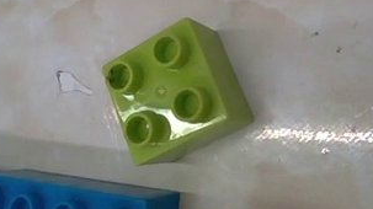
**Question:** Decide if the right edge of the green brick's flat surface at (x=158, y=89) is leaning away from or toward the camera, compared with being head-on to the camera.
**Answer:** Toward the camera.

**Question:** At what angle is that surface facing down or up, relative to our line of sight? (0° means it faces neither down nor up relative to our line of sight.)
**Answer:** Up by 5 degrees.

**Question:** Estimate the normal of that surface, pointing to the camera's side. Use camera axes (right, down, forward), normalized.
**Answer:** x=-0.44, y=-0.05, z=-0.90

